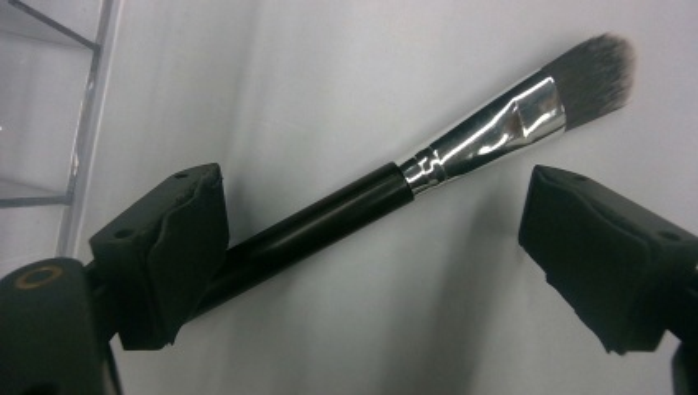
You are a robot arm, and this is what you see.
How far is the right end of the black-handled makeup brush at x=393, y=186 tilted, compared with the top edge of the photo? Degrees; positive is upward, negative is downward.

28

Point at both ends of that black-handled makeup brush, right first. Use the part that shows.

x=636, y=56 and x=187, y=296

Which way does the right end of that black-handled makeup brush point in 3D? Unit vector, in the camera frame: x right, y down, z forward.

x=0.88, y=-0.47, z=0.00

